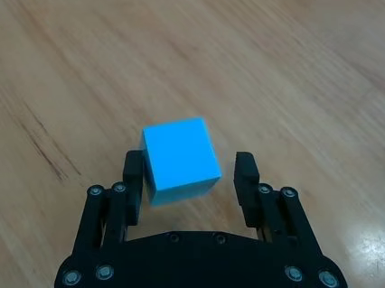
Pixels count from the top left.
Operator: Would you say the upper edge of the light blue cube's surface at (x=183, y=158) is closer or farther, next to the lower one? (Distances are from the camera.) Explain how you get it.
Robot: Normal (right, down, forward): x=0.16, y=-0.37, z=-0.92
Result: Farther
